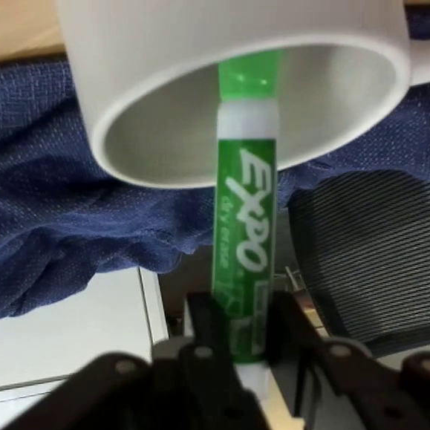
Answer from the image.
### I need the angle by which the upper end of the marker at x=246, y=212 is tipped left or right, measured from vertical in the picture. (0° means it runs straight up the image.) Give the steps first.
Ends: upper x=249, y=51; lower x=243, y=363
Result: right by 1°

